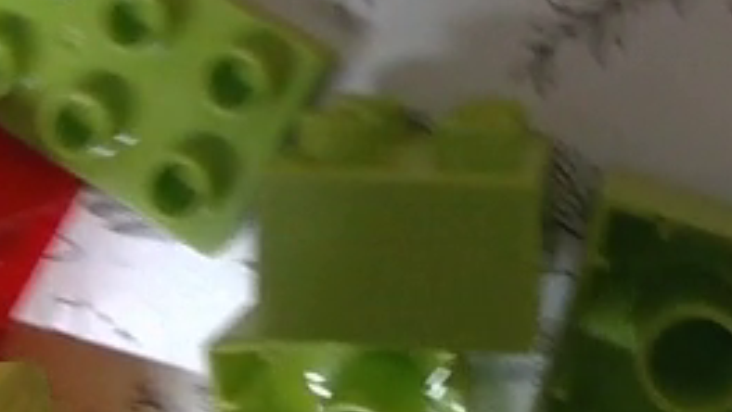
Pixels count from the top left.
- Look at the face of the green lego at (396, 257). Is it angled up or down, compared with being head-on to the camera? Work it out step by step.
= Normal (right, down, forward): x=-0.12, y=0.24, z=-0.96
Result: down
